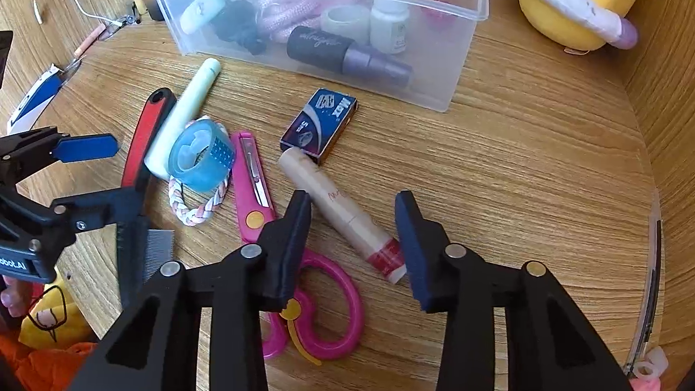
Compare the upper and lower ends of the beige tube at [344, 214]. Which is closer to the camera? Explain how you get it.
Ends: lower [405, 274]; upper [285, 151]
Axis, upper to lower (right, down, forward): x=0.66, y=0.67, z=-0.34
Result: the lower end
